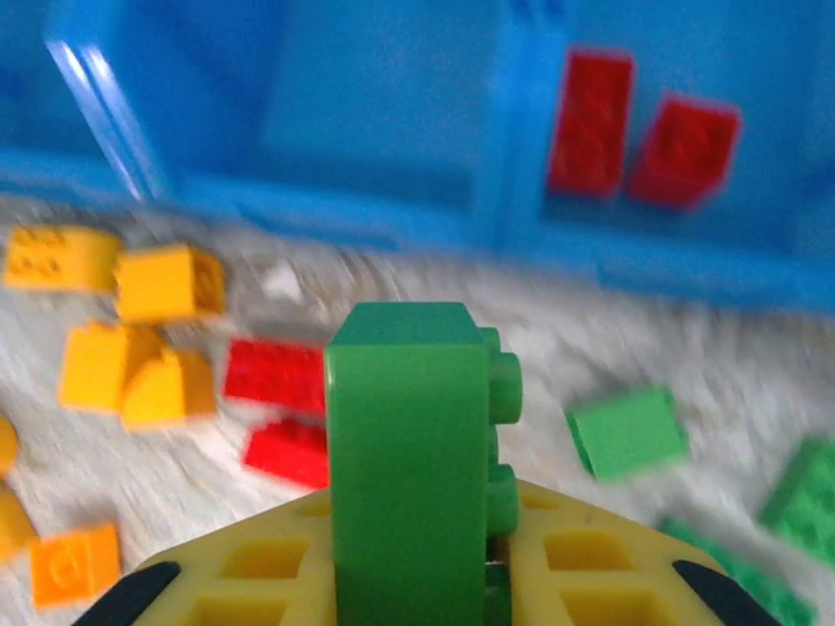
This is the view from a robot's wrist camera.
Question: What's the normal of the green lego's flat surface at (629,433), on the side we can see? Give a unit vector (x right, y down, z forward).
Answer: [-0.12, -0.14, -0.98]

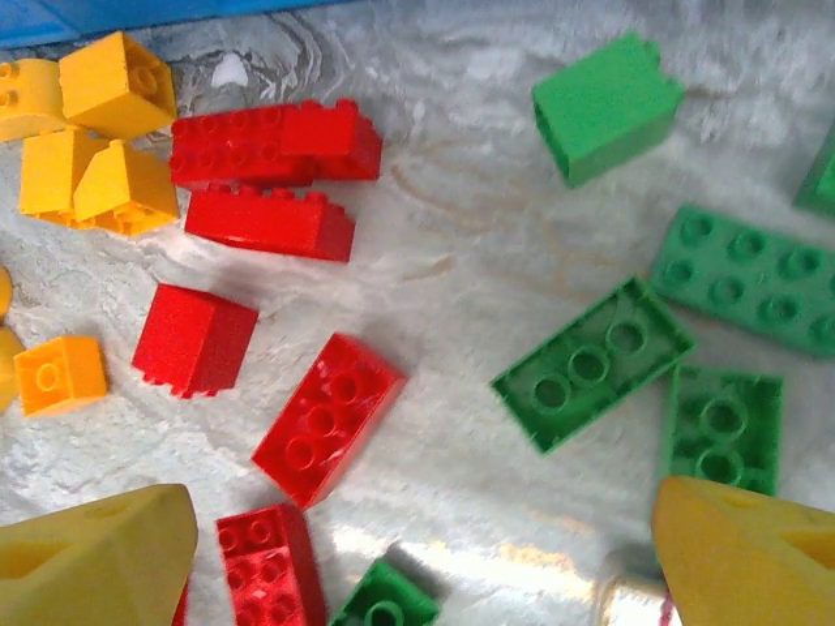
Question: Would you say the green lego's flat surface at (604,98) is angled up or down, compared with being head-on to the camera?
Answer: Up.

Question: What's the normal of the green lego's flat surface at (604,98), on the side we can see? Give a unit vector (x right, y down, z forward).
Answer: [-0.28, -0.09, -0.96]

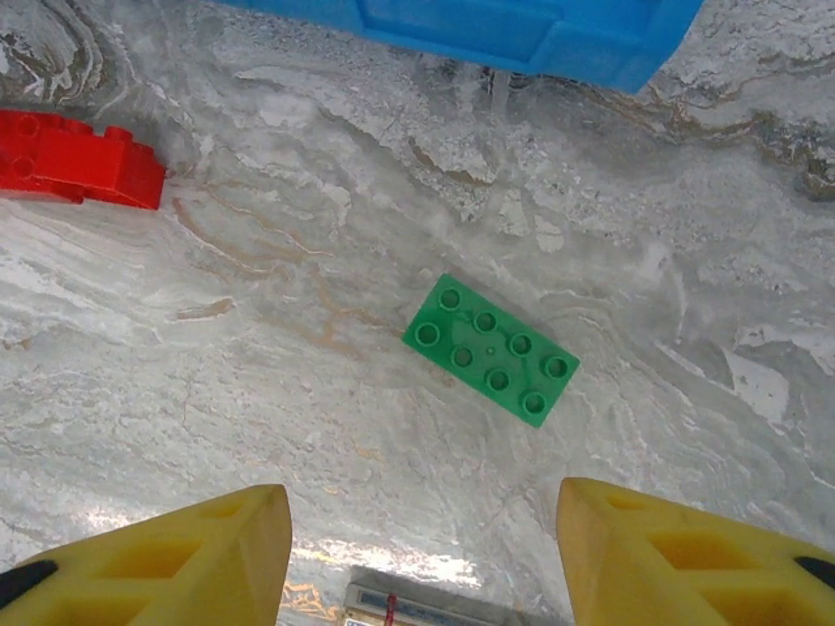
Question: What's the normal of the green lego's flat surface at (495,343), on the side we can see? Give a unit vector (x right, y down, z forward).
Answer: [0.02, -0.08, -1.00]

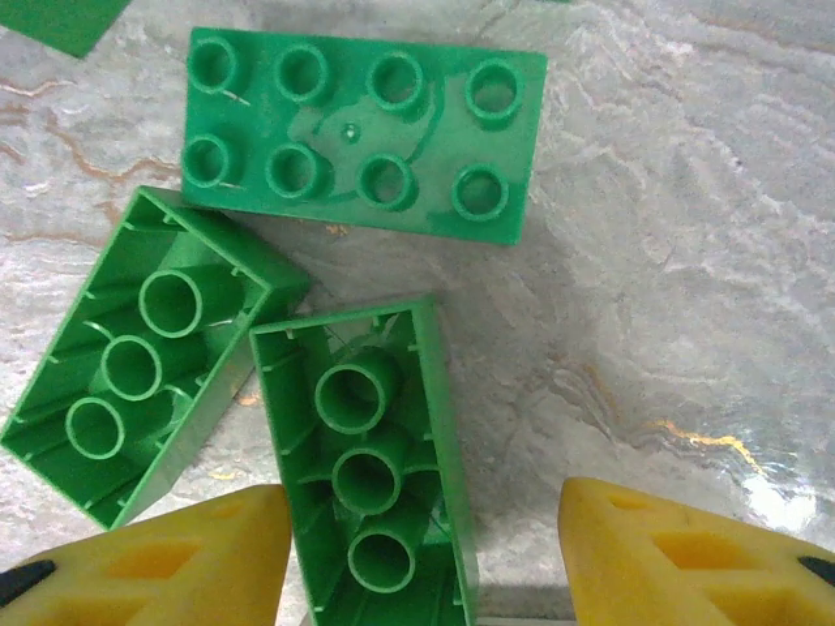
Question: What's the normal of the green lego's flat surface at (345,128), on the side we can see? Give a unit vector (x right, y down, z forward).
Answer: [-0.17, 0.13, -0.98]

